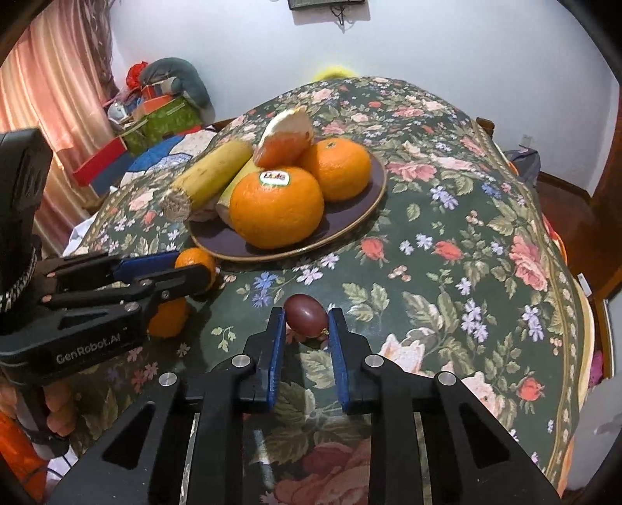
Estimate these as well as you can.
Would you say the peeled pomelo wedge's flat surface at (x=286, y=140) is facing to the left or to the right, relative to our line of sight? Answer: To the right.
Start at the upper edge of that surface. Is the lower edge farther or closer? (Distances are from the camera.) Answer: Farther.
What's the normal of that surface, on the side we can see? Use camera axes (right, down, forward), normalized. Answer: [0.79, 0.61, -0.11]
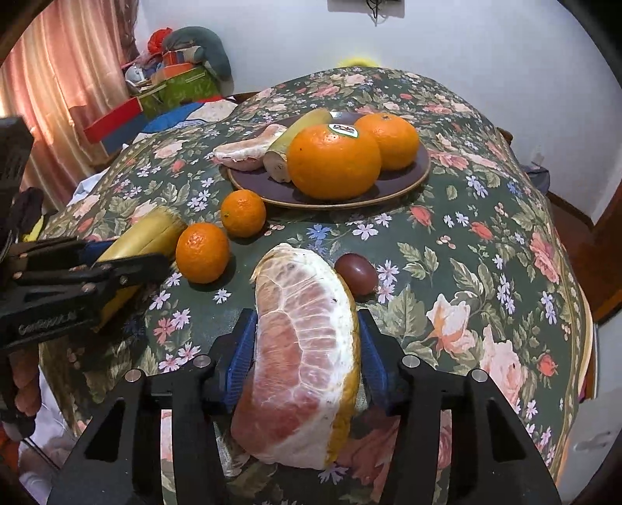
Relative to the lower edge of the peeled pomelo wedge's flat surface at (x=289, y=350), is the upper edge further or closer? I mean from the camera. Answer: Further.
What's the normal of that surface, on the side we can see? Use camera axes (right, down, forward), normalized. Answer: [-0.33, -0.62, -0.72]
